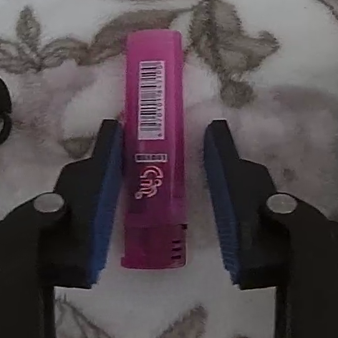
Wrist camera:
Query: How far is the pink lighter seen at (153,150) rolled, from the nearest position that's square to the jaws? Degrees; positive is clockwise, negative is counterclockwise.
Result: -2
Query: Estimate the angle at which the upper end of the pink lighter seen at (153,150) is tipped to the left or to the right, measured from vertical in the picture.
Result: 1° left
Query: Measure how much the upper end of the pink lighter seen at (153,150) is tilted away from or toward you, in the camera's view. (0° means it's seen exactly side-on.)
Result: 7° away
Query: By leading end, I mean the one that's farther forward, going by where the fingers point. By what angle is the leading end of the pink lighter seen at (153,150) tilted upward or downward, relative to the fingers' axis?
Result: 51° up
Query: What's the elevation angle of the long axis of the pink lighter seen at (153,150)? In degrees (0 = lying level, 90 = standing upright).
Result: 0°
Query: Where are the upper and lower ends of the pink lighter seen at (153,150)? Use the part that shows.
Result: (151,30) and (157,269)
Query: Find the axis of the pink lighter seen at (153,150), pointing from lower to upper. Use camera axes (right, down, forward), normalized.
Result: x=-0.03, y=-1.00, z=0.06
